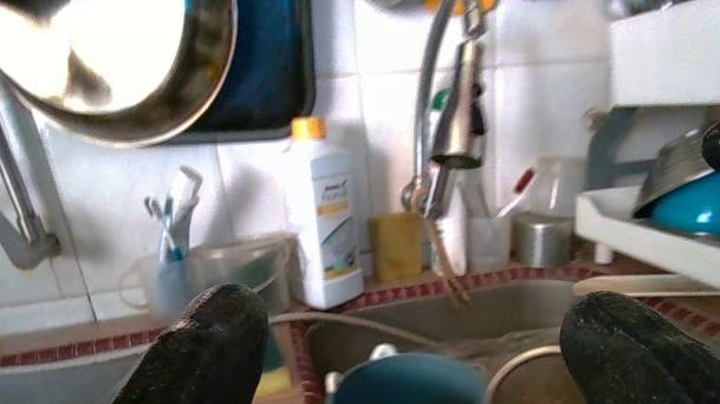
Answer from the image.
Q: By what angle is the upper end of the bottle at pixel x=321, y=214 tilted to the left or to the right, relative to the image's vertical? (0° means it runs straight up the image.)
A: Left by 7 degrees.
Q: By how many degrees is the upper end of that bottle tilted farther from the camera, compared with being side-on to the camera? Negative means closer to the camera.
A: -10
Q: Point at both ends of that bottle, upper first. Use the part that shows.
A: x=310, y=116 and x=332, y=308
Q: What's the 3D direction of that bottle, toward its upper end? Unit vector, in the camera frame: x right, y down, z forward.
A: x=-0.09, y=-0.99, z=-0.14
